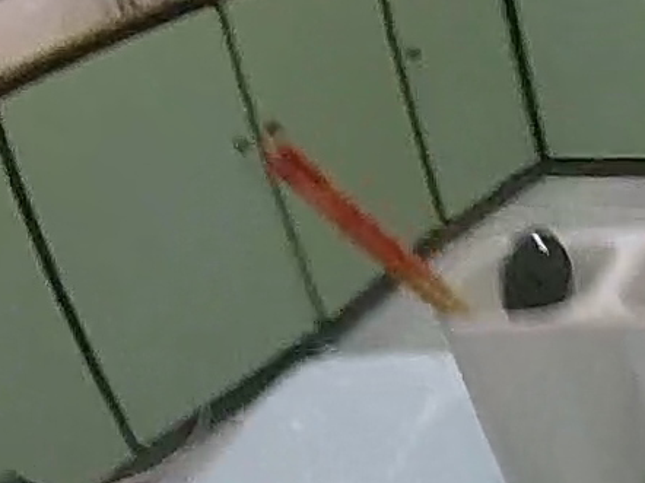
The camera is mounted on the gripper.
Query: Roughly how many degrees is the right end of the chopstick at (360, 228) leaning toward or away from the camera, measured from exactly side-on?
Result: Away from the camera by 18 degrees.
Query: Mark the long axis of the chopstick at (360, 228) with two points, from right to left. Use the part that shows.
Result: (465, 318) and (258, 137)
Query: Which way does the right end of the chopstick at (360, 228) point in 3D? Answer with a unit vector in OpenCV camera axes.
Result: [0.74, 0.61, 0.28]
